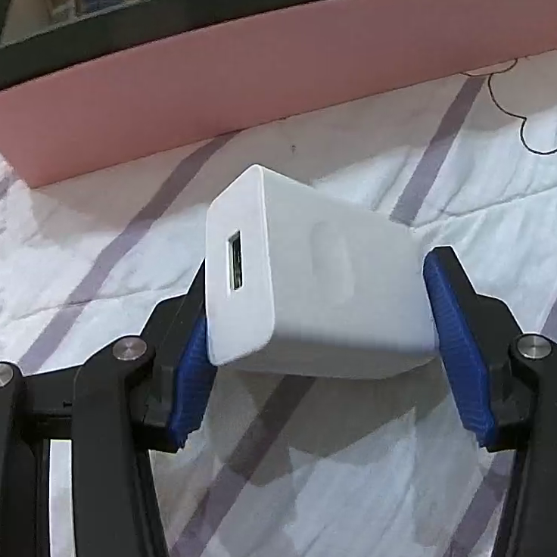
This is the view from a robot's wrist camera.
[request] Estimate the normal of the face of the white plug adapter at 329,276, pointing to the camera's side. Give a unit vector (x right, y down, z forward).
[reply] (0.56, -0.37, -0.74)
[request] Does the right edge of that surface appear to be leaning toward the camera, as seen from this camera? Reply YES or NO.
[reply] NO
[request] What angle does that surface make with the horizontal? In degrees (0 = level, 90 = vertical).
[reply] 39 deg
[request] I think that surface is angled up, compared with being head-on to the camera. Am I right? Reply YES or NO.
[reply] YES
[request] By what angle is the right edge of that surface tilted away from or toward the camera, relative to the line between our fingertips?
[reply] 38 deg away from the camera
